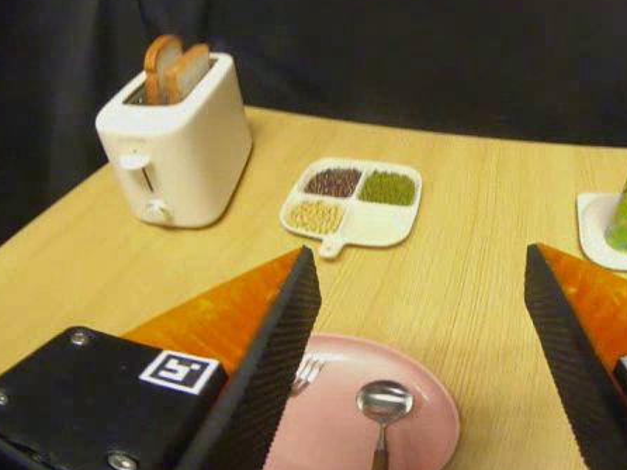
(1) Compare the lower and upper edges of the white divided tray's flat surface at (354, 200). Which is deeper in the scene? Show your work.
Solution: Normal (right, down, forward): [-0.12, -0.68, -0.72]
Result: upper
